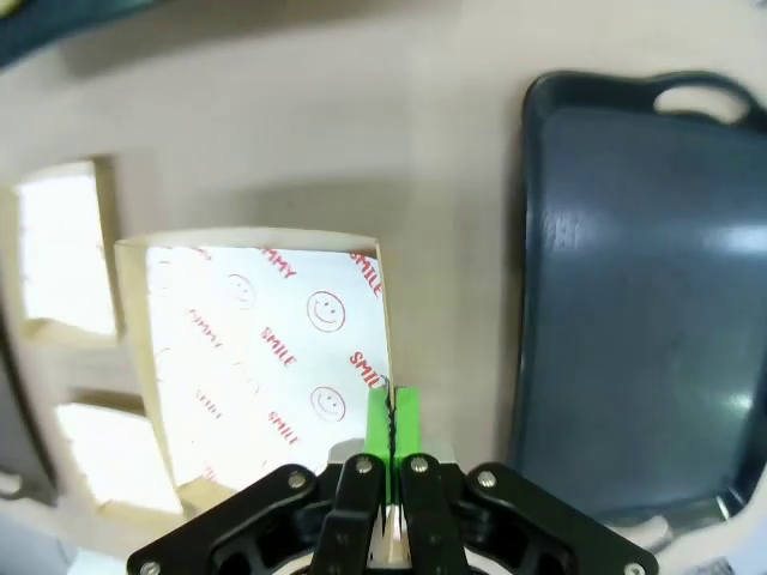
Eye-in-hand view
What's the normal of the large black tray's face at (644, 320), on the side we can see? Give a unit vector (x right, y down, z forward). (-0.07, 0.26, -0.96)
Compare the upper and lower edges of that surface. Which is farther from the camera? the lower edge
